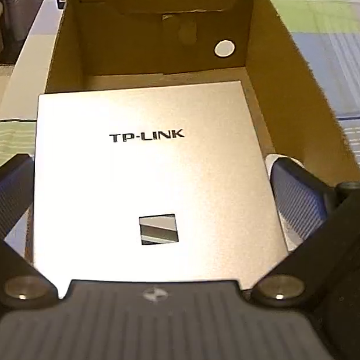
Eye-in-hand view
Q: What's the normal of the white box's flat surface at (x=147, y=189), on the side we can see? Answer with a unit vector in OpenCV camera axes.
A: [0.05, -0.48, -0.88]
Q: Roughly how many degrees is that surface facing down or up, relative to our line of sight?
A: Up by 27°.
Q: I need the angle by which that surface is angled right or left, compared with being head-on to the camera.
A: 0°.
